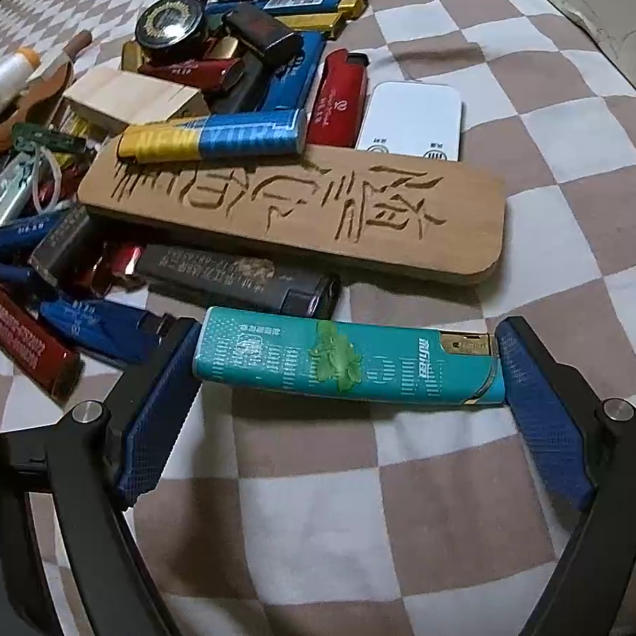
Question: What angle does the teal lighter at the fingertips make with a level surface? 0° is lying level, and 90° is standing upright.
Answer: 13°

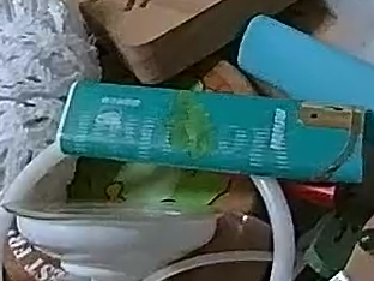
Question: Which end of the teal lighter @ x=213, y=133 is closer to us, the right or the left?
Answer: the right end

